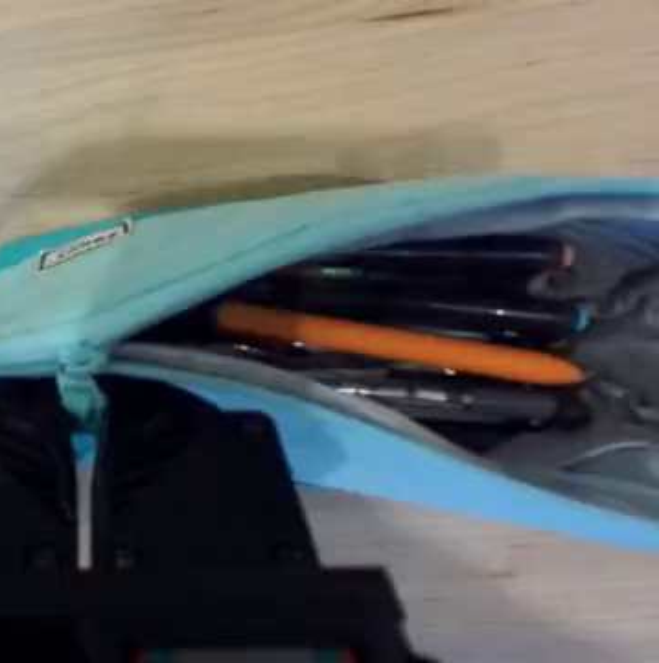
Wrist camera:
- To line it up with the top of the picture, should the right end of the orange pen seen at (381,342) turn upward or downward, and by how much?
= turn it 9 deg upward
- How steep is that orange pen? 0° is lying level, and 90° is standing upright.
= 1 deg
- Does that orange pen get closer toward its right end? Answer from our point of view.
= no
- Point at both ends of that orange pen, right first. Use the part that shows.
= (583,376) and (216,315)
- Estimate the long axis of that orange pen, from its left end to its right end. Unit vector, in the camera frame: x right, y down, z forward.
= x=0.95, y=0.17, z=0.26
